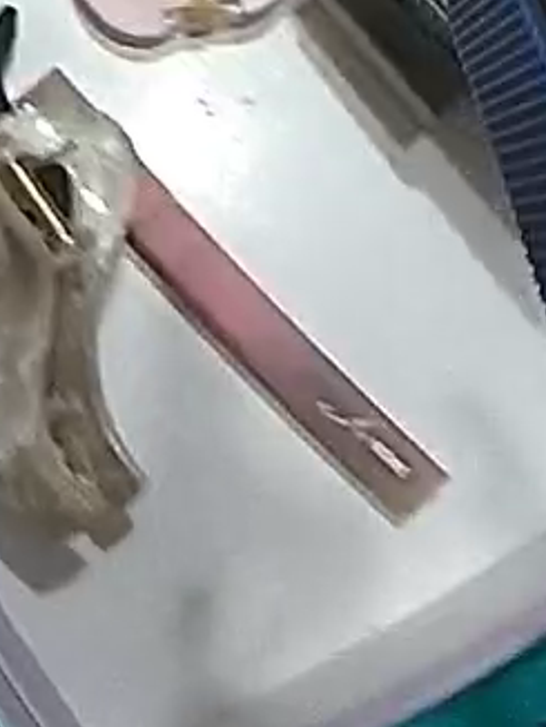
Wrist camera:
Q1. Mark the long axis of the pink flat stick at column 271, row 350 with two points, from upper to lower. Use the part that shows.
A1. column 123, row 187 and column 425, row 505

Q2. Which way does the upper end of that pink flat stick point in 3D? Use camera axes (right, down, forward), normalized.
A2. [-0.65, -0.74, -0.18]

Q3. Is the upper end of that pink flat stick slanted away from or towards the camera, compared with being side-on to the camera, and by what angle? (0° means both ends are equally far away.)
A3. towards the camera by 10 degrees

